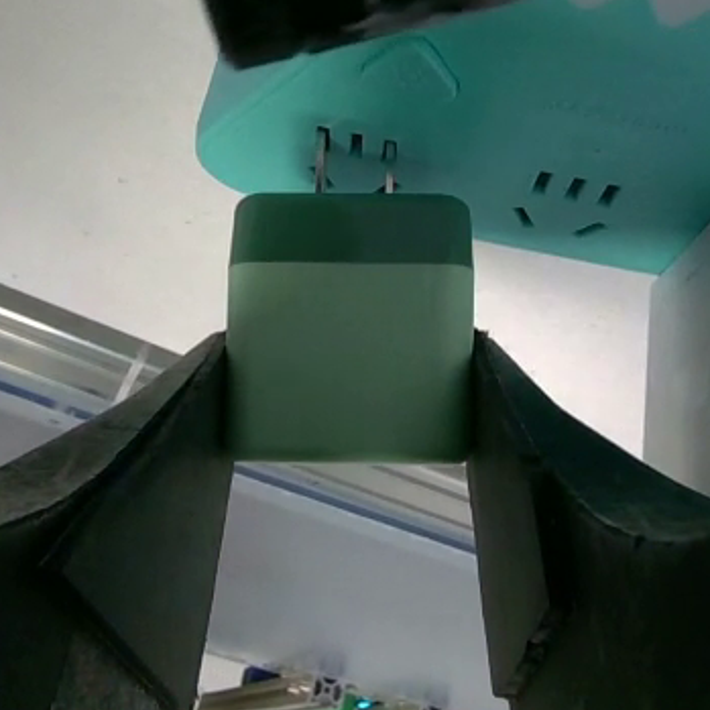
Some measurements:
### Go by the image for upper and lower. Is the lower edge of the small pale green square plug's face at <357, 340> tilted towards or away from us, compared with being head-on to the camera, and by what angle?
towards by 4°

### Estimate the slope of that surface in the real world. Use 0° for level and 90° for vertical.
62°

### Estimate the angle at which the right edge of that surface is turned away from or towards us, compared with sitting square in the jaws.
0°

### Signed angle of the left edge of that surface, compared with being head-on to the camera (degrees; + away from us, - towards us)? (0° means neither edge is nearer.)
2

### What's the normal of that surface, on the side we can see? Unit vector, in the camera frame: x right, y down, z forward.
(-0.04, -0.05, -1.00)

